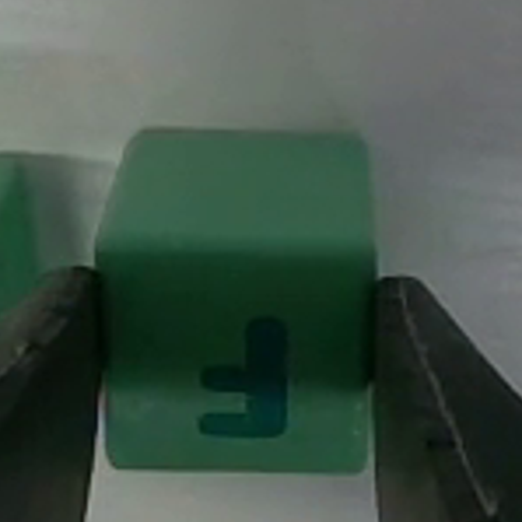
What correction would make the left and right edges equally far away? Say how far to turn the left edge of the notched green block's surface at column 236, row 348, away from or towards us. Turn it towards us by 4°
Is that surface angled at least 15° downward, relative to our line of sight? Yes
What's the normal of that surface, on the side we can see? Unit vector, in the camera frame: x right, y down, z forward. [-0.04, 0.43, -0.90]
